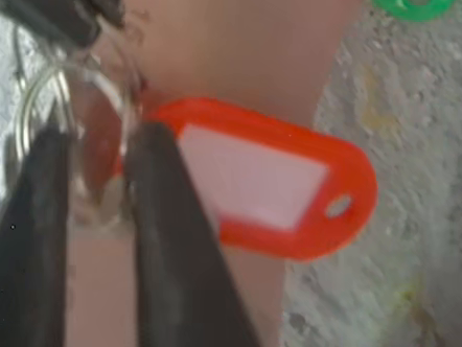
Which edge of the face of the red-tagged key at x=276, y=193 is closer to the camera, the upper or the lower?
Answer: upper
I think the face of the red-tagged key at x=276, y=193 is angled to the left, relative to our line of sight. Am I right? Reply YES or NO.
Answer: NO
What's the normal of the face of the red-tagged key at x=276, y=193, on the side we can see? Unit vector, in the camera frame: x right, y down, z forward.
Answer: x=0.38, y=0.61, z=-0.69
